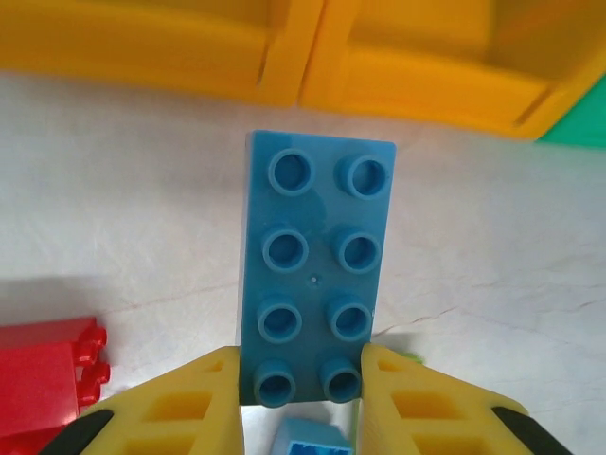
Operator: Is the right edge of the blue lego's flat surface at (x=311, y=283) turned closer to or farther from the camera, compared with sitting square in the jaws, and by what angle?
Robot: farther from the camera by 12 degrees
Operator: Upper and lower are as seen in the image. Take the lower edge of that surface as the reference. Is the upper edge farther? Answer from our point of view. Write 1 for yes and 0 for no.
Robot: 0
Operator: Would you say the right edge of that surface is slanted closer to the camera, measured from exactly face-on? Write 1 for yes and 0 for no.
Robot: 0
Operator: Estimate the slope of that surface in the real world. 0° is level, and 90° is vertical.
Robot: 5 degrees
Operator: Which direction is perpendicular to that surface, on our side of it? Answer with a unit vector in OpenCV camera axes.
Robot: (0.22, 0.16, -0.96)
